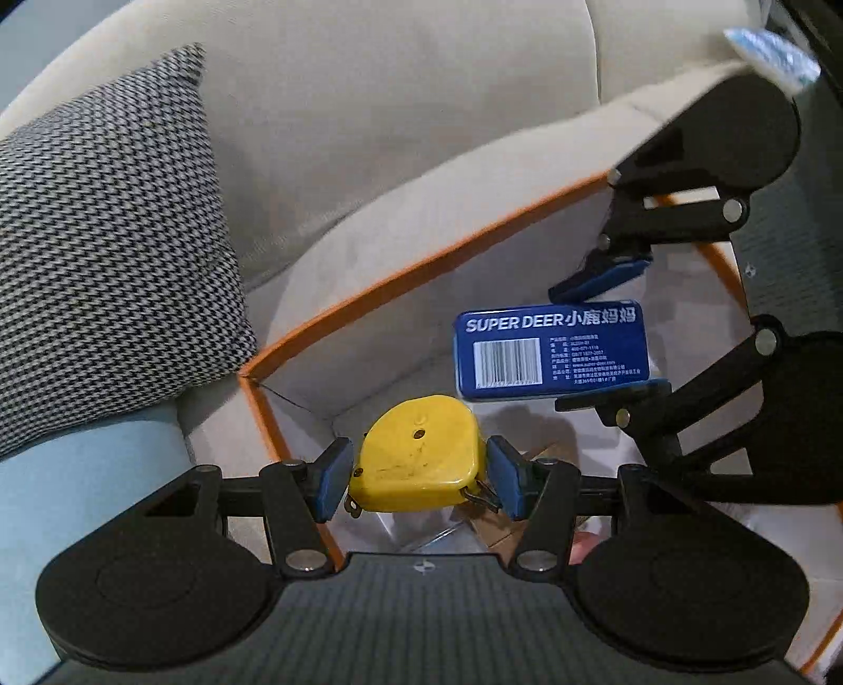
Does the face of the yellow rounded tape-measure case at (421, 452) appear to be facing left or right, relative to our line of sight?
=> left
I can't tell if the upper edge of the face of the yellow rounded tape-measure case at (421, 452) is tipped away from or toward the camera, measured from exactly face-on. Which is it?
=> away
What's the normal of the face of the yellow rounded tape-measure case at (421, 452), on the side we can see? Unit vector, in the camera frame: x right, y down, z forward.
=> x=-0.23, y=-0.77, z=-0.59
